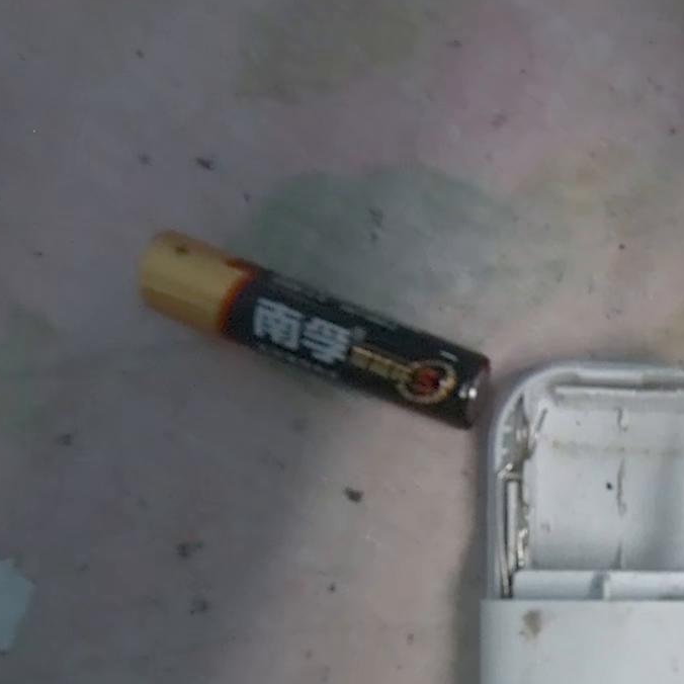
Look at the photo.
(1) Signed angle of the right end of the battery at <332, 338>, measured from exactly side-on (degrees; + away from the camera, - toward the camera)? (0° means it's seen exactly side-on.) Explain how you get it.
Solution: Ends: right <484, 399>; left <139, 262>
Axis, left to right (right, down, forward): x=0.87, y=0.30, z=-0.39
Result: -25
